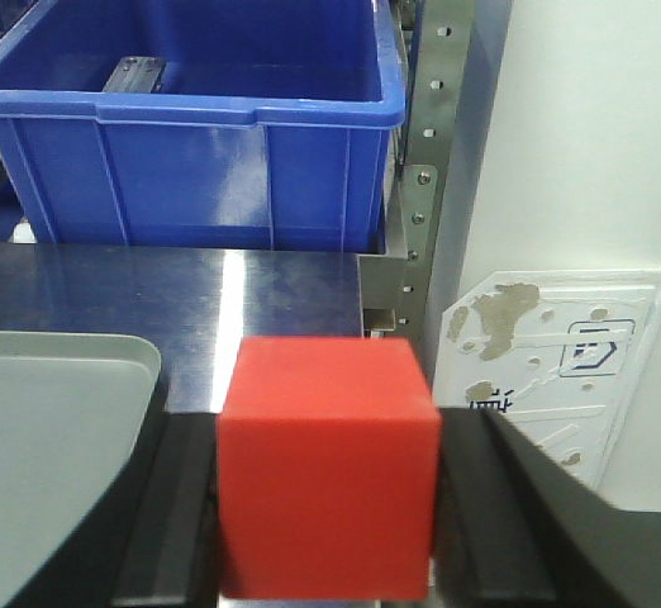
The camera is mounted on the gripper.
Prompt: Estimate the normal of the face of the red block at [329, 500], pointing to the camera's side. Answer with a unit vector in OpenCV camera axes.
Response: [0.09, 0.29, -0.95]

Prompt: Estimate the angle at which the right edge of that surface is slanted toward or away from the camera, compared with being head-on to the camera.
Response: away by 6 degrees

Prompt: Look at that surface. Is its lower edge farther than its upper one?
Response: yes

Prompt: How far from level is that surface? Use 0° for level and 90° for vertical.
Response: 71 degrees

